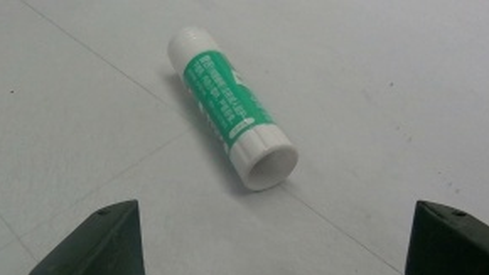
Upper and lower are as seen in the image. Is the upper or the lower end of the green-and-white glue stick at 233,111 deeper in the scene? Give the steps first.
Ends: upper 179,30; lower 281,183
Axis, lower to upper (right, down, forward): (-0.44, -0.67, 0.60)
Result: upper
